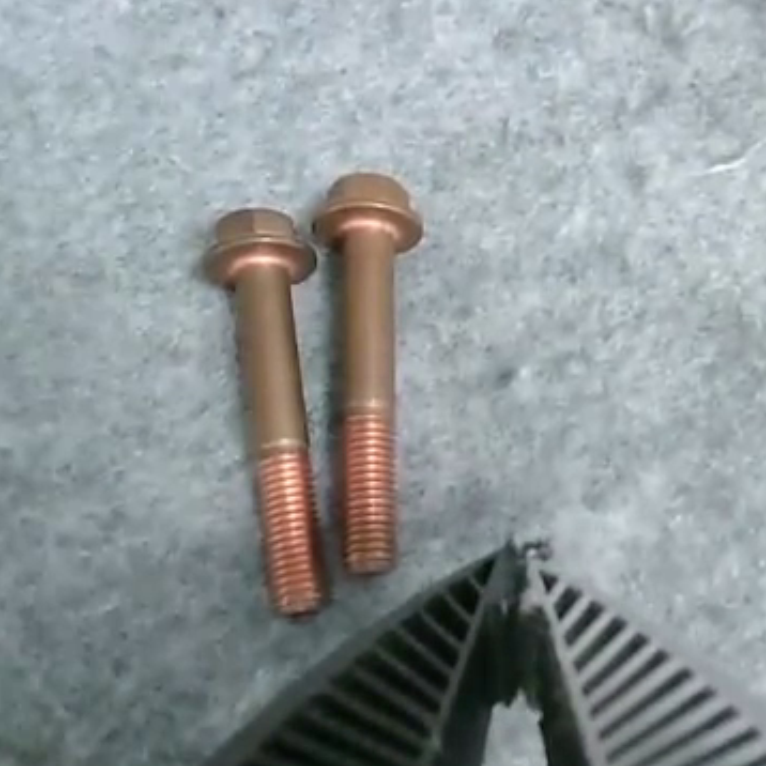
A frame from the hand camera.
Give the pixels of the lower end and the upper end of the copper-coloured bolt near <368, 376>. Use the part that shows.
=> <368, 574> and <367, 174>
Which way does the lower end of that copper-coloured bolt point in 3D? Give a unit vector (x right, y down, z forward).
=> [0.00, 0.94, -0.33]
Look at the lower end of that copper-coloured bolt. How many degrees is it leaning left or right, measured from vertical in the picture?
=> 0 degrees.
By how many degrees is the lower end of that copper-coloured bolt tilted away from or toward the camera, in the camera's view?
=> Toward by 20 degrees.
